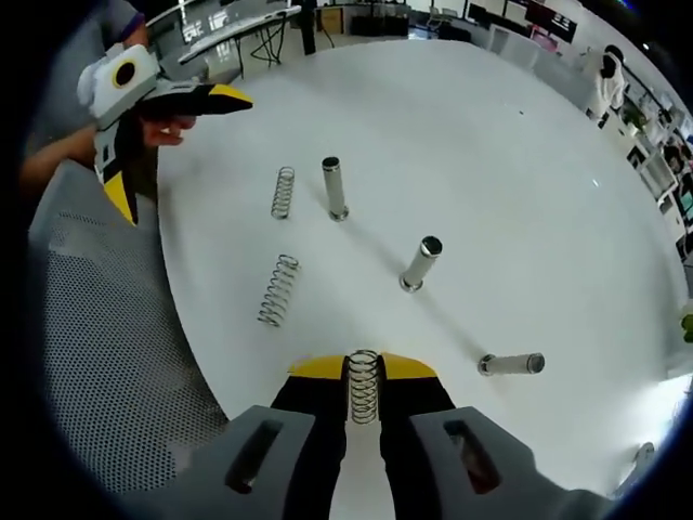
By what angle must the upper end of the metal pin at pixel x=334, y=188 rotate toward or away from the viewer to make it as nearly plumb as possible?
turn it 2° away from the viewer
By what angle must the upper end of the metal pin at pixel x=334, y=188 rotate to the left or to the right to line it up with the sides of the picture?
turn it 9° to the right
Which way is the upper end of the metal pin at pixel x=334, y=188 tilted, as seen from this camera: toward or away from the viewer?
toward the viewer
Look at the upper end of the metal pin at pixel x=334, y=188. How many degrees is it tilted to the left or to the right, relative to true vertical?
0°
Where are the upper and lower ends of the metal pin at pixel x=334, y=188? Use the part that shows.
x=329, y=157 and x=339, y=220
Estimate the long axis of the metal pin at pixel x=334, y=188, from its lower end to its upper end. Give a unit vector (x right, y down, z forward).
(-0.06, -0.38, -0.92)
